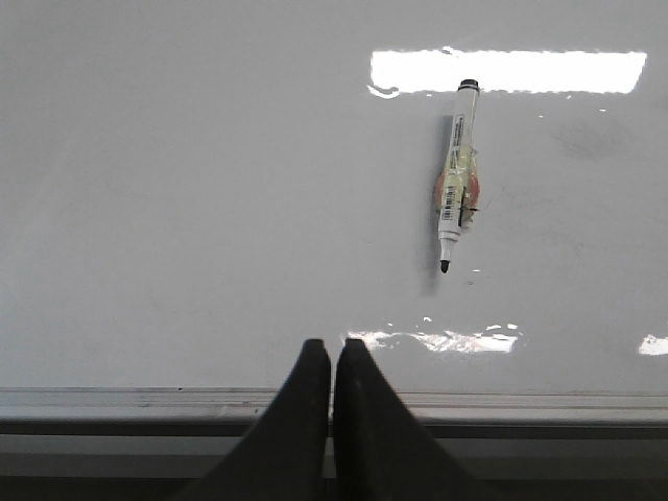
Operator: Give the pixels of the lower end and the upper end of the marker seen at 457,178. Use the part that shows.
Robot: 446,273 and 468,79
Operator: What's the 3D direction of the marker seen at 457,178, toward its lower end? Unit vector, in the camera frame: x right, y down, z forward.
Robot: (-0.16, 0.97, -0.17)
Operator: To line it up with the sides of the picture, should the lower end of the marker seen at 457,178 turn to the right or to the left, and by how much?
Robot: Turn it 7 degrees right.
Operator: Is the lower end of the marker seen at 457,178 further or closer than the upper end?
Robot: Closer.
